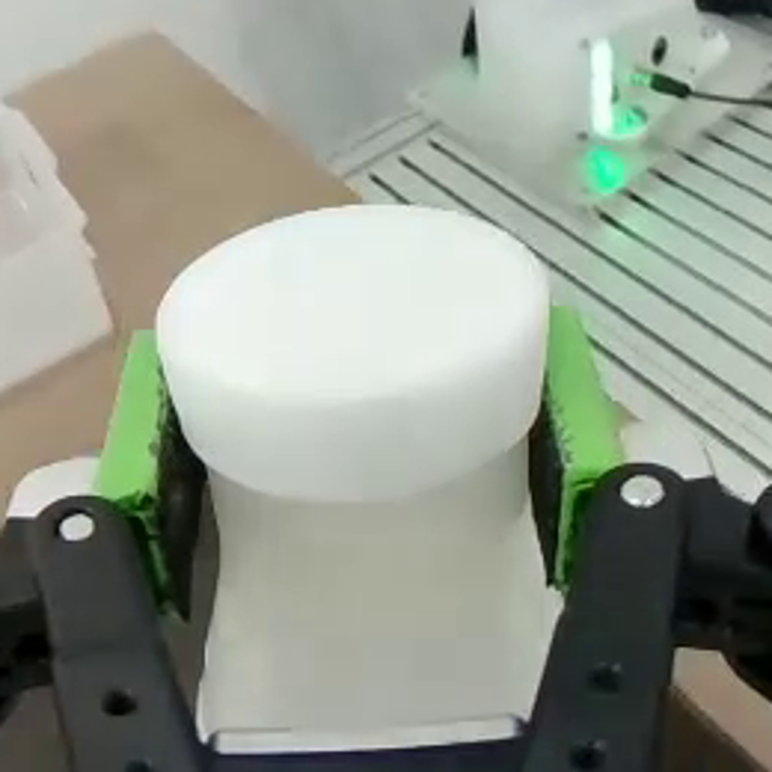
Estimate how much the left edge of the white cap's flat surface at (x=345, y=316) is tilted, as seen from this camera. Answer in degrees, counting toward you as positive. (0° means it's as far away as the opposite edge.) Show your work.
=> Normal (right, down, forward): x=-0.04, y=-0.75, z=-0.66
Result: -6
